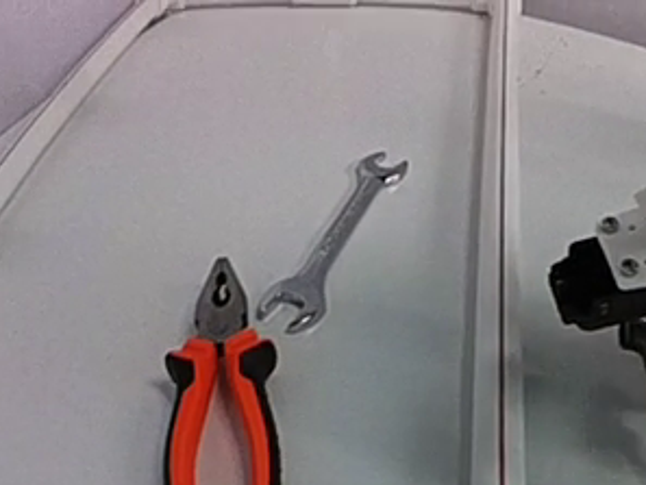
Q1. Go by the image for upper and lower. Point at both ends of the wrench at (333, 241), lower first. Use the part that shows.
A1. (280, 332) and (390, 152)

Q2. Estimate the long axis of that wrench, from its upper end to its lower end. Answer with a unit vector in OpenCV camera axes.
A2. [-0.36, 0.60, -0.72]

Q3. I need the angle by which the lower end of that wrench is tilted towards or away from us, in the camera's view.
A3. Towards us by 47°

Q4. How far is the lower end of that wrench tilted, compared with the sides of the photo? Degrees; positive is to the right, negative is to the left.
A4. -32

